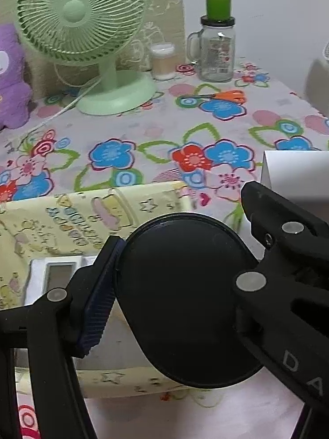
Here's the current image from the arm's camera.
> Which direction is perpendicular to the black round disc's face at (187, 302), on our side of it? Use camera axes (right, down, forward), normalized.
(-0.08, -0.45, -0.89)
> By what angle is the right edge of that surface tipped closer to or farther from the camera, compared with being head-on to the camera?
1° closer to the camera
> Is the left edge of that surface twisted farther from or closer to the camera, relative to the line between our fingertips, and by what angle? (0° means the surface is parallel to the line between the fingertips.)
0°
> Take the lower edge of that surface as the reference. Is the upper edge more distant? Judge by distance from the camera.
Yes
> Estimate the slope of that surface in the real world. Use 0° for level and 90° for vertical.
10°
